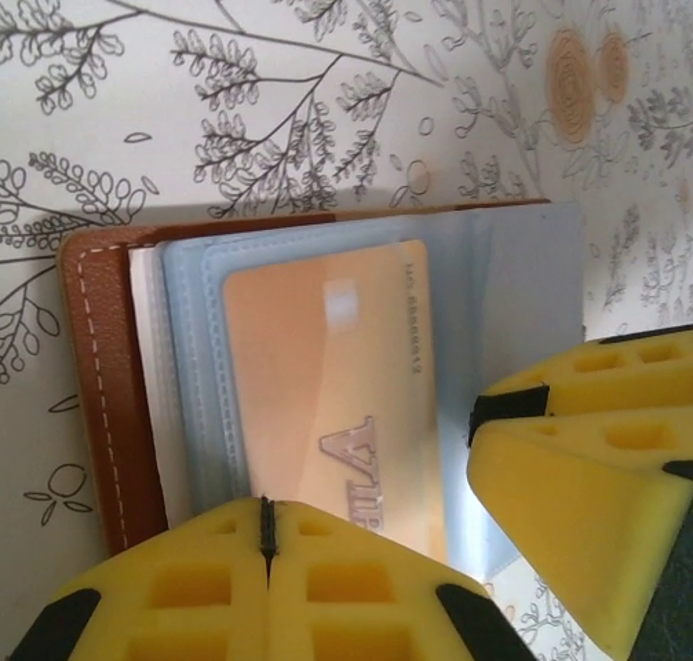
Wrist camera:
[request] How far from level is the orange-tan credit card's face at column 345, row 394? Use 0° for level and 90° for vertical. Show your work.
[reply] Normal (right, down, forward): x=0.69, y=0.05, z=-0.73
Up: x=0.73, y=0.06, z=-0.68
Result: 4 degrees
